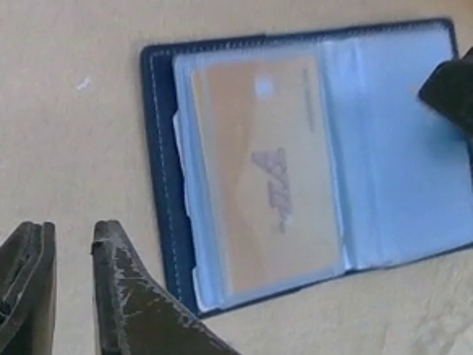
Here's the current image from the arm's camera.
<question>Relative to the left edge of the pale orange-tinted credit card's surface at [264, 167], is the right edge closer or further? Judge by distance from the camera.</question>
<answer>Further.</answer>
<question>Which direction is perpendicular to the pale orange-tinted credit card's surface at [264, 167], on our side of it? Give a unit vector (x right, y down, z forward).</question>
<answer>(0.57, 0.00, -0.82)</answer>
